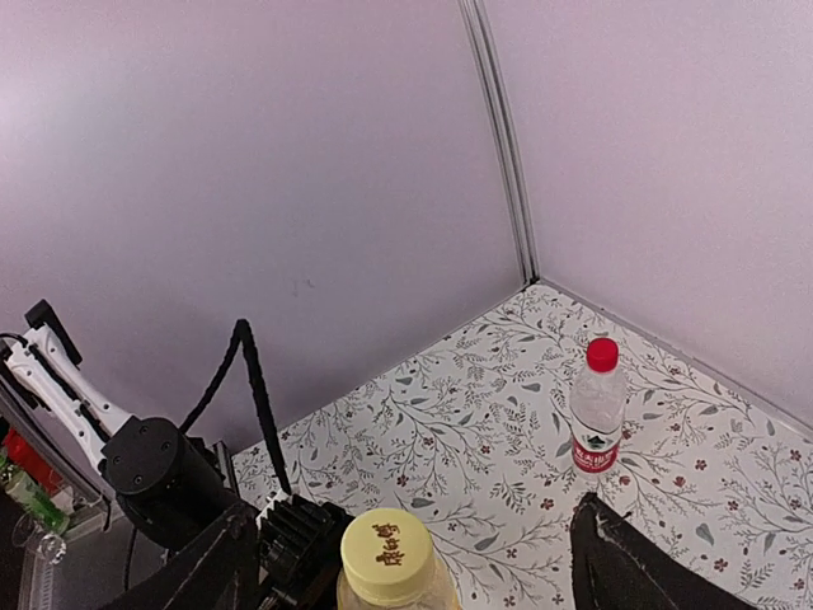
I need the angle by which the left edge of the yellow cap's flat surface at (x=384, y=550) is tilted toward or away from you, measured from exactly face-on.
3° away from me

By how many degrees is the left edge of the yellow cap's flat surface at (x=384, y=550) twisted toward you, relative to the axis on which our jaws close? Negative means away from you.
1

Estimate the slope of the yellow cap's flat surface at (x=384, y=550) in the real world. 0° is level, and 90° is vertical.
16°

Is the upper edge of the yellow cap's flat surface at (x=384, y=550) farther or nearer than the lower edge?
Farther

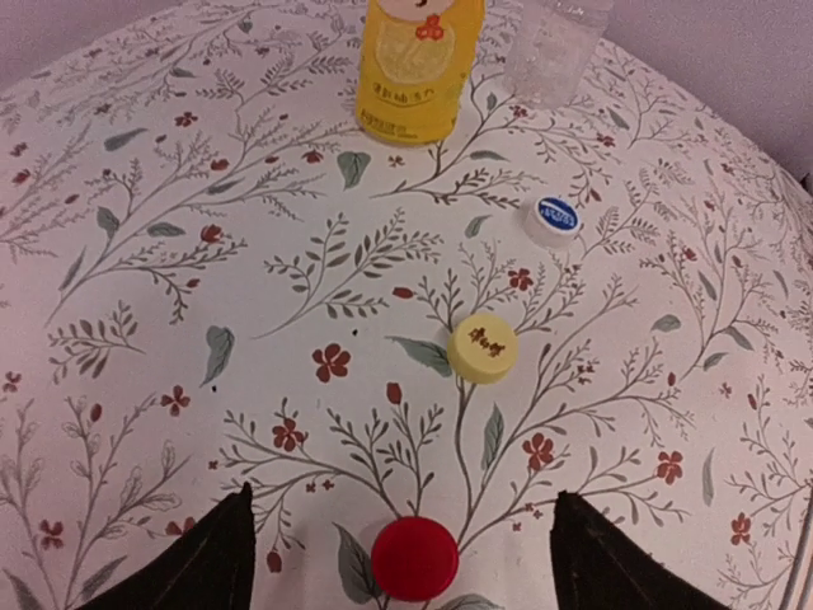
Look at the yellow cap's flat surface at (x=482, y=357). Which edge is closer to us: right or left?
The left edge

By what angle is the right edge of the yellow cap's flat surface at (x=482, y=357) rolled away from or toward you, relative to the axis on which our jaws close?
7° away from me

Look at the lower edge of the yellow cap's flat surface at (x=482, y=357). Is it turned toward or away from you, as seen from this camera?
Toward me

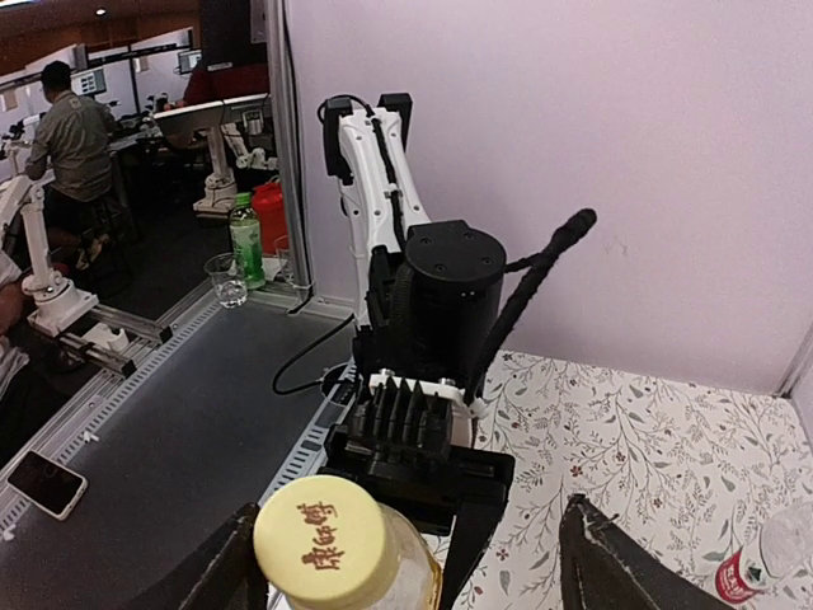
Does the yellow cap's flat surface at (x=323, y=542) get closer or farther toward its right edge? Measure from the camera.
Closer

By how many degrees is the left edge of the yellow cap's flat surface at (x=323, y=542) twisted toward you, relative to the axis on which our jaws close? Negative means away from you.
-5

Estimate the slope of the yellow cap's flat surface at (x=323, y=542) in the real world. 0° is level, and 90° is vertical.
17°

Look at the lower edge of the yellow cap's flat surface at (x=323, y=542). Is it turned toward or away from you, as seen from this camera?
Toward me

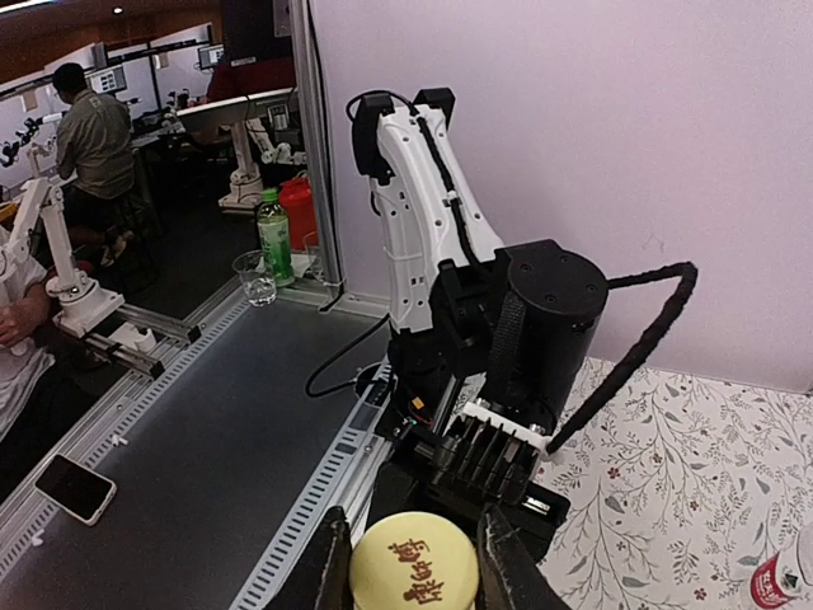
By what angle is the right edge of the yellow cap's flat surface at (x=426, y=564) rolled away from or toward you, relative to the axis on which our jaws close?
3° away from me

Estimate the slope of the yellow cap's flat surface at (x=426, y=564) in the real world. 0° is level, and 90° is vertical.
13°

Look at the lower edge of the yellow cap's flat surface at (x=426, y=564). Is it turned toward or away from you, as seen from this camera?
Toward me

